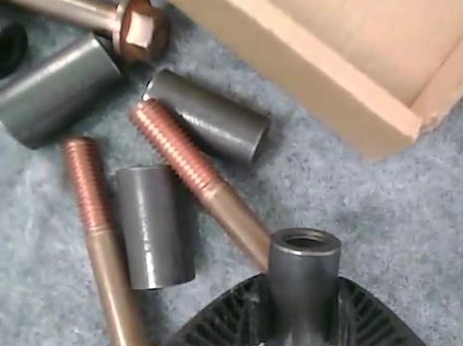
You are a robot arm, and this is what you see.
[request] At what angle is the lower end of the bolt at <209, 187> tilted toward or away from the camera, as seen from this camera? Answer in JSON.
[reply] {"direction": "toward", "degrees": 4}
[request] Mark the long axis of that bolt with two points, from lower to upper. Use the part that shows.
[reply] <274, 263> and <138, 103>
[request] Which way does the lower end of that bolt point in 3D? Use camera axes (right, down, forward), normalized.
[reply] x=0.63, y=0.78, z=-0.06
